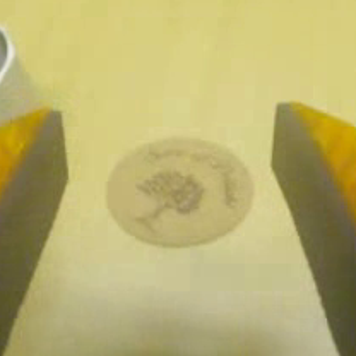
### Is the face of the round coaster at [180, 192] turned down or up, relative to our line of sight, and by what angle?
up by 20°

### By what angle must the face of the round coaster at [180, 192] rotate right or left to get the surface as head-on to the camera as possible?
turn it right by 4°

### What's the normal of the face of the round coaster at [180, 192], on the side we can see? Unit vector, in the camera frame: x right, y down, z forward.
x=-0.07, y=-0.37, z=-0.93

